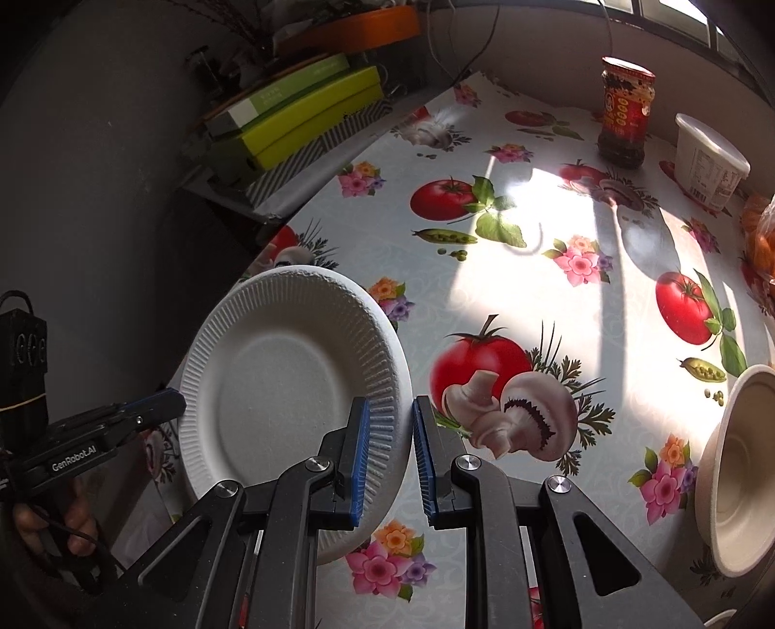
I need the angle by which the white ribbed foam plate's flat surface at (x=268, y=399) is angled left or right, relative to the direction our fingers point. left by 23°
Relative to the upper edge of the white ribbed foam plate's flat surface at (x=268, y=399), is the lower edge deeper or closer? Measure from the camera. closer
